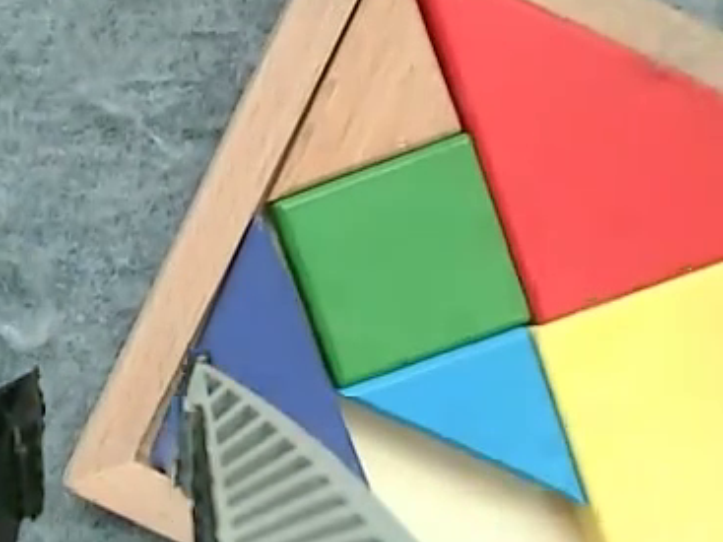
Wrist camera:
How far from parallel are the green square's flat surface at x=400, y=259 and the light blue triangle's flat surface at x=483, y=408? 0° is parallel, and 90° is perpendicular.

1 deg.

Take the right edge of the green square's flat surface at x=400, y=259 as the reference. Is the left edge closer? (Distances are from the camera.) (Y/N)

Y

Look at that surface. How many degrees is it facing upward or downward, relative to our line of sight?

4 deg down.

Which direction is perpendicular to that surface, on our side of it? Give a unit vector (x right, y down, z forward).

x=0.27, y=0.08, z=-0.96

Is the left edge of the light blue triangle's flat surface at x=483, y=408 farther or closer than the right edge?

Closer.

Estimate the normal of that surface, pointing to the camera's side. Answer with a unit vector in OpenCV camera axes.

x=0.28, y=0.06, z=-0.96

